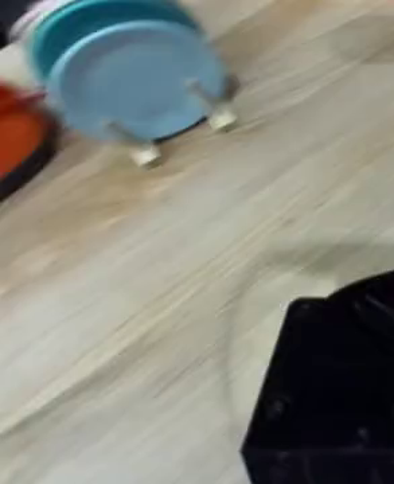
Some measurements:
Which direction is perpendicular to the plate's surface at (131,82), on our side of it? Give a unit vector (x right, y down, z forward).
x=0.39, y=0.80, z=-0.45

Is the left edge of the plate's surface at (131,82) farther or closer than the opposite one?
closer

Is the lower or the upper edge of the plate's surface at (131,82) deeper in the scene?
lower

